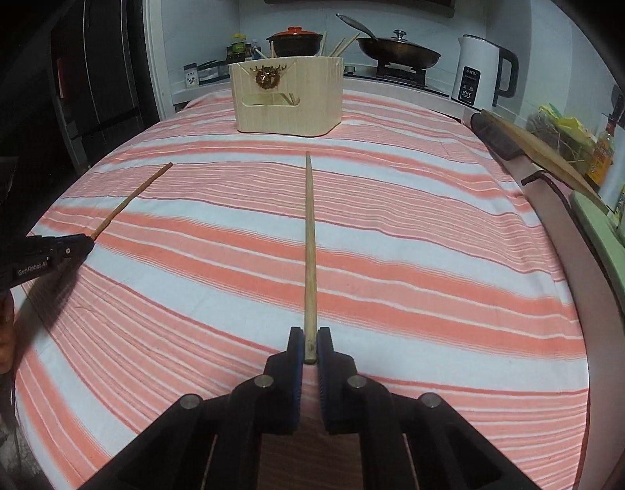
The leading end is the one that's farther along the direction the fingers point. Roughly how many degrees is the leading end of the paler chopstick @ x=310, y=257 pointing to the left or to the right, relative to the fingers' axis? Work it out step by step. Ends: upper x=309, y=151; lower x=310, y=363
Axis, lower to upper (right, down, forward): [-0.01, -0.71, 0.70]
Fingers: [-0.02, -0.15, 0.99]
Result: 0°
